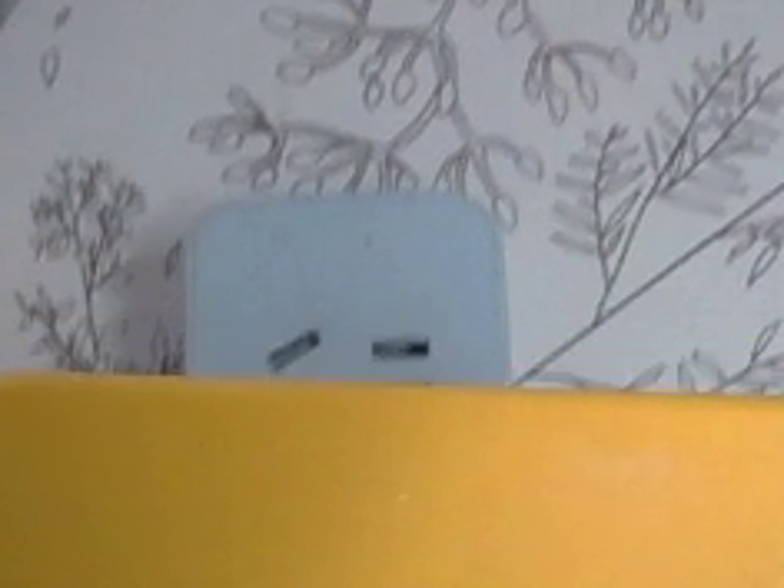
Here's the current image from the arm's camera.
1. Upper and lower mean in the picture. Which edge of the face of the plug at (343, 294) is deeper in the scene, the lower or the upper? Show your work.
Normal (right, down, forward): (0.02, -0.34, -0.94)
Result: upper
